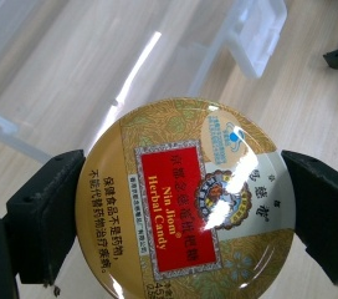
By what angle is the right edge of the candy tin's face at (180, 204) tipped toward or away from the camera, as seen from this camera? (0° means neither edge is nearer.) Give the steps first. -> Normal (right, down, forward): [0.06, -0.12, -0.99]
Result: Away by 6°
